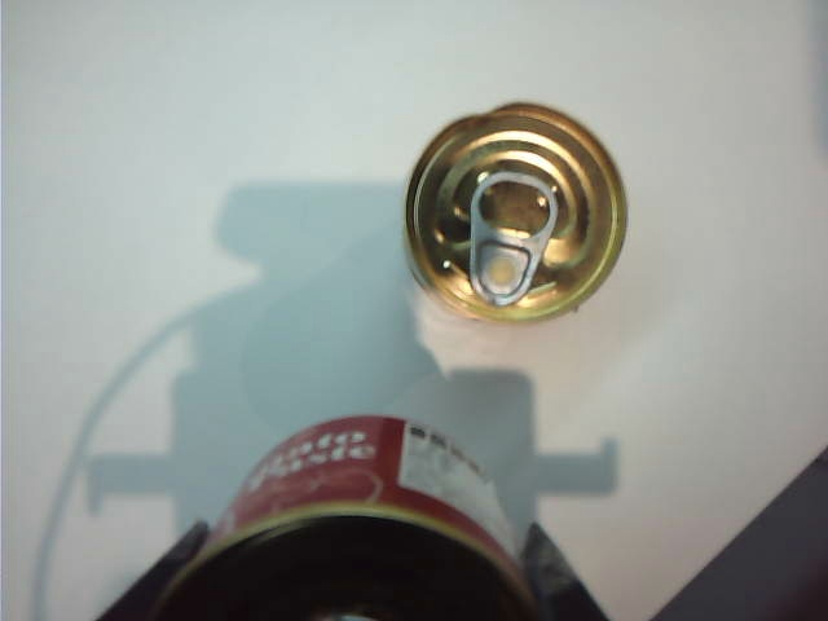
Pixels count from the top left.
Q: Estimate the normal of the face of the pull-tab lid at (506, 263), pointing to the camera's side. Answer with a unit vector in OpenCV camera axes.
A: [0.03, 0.03, -1.00]
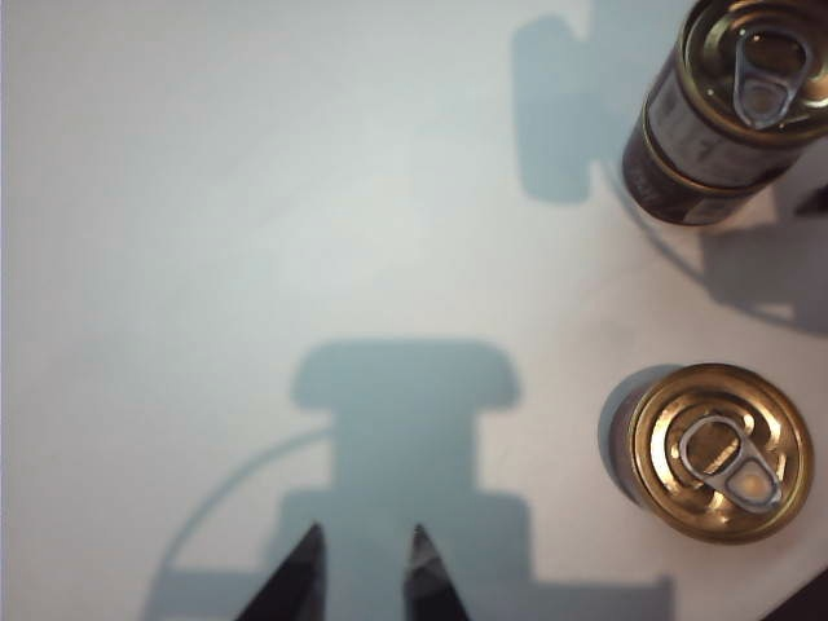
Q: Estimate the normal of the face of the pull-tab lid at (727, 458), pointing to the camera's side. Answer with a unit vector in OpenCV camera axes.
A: [-0.15, -0.23, -0.96]
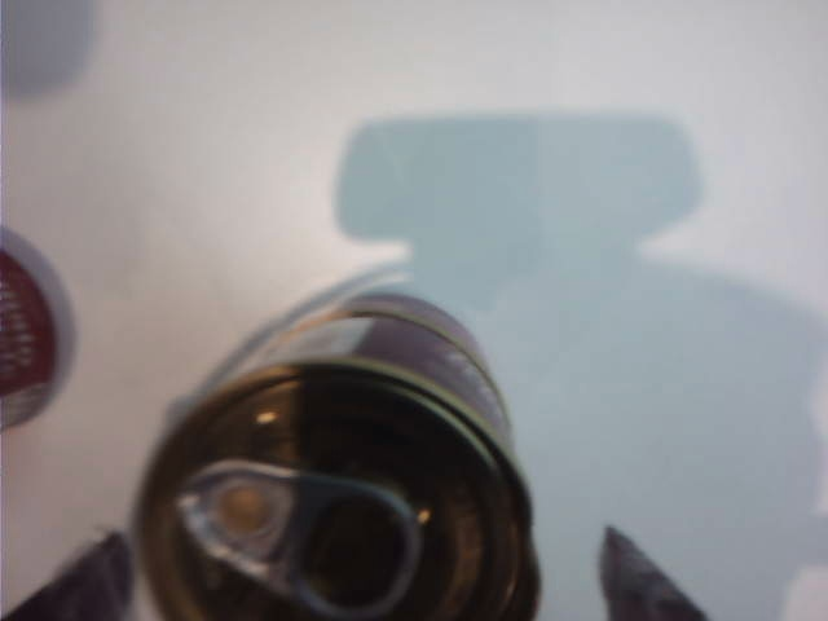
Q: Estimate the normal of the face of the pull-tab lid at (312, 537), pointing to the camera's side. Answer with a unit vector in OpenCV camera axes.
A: [-0.06, 0.19, -0.98]
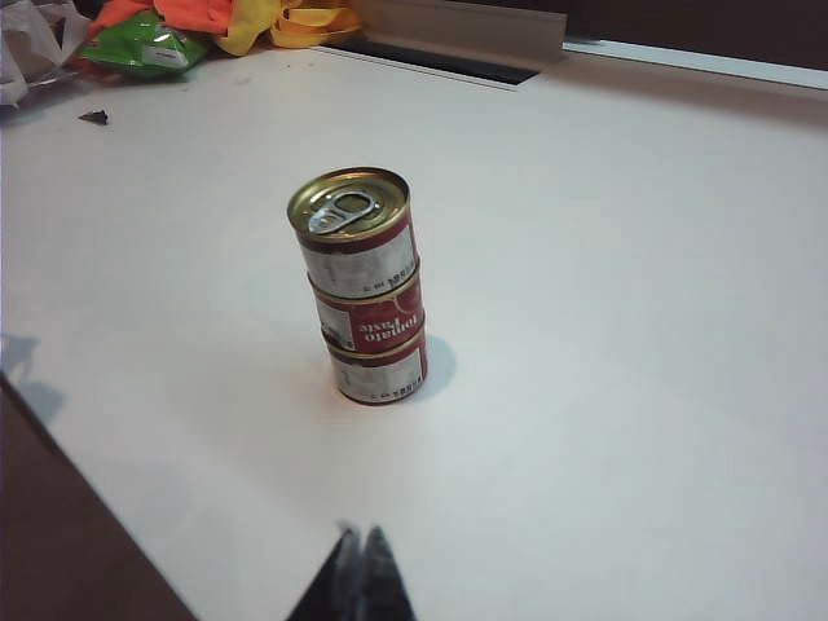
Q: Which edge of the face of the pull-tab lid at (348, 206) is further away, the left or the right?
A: left
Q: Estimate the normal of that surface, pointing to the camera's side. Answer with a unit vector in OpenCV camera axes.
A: [-0.12, -0.67, -0.73]
